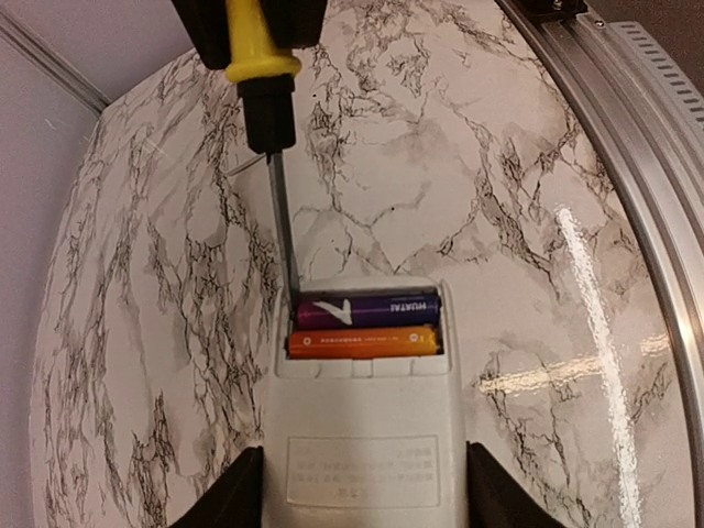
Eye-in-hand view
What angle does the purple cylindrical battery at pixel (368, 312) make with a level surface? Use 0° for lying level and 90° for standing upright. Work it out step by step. Ends: right (439, 310); left (297, 314)
Axis, left to right (right, down, forward): x=0.99, y=-0.03, z=-0.10
Up: x=-0.36, y=-0.36, z=-0.86
Result: 15°
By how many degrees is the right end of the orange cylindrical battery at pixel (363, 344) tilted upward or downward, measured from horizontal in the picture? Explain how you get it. Ends: right (438, 339); left (289, 346)
Result: 3° upward
